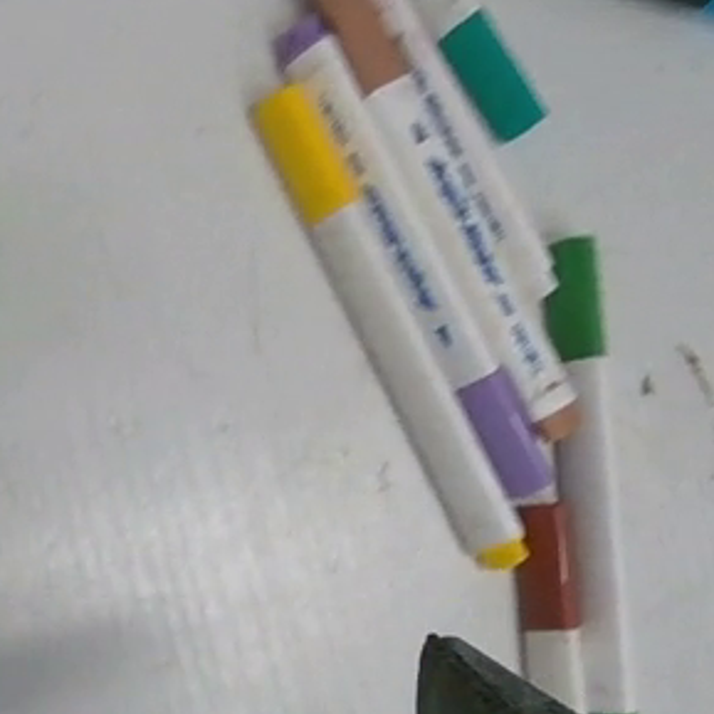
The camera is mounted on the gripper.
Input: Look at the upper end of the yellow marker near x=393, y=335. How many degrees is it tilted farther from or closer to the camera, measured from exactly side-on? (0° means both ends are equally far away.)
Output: 3° closer
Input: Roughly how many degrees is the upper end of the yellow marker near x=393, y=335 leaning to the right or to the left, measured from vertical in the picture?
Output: 26° left
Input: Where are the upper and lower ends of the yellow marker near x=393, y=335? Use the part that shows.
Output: x=276, y=92 and x=505, y=571
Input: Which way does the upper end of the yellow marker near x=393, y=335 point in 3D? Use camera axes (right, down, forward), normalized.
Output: (-0.44, -0.90, -0.05)
